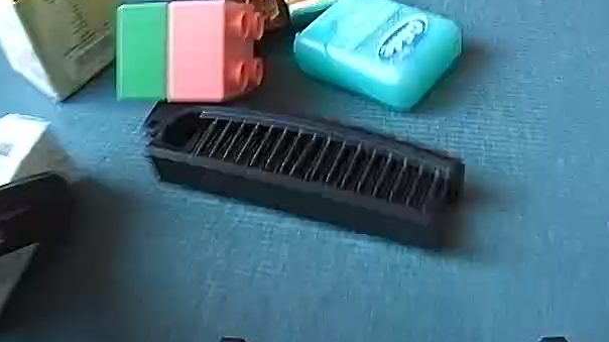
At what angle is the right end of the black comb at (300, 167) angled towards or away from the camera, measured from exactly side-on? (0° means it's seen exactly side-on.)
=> Towards by 24°
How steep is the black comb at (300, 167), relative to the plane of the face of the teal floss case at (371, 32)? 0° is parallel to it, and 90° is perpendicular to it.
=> 2°
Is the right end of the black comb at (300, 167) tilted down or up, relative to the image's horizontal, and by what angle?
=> Down by 14°
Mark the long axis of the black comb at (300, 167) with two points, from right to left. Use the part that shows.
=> (457, 205) and (144, 130)
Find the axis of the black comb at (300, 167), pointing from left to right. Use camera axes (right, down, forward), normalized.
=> [0.90, 0.22, -0.38]
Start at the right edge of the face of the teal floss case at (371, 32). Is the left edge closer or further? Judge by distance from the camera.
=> Further
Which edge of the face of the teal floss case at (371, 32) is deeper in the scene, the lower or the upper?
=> Upper
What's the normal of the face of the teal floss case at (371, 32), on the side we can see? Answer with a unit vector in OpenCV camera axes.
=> [-0.21, -0.61, -0.77]
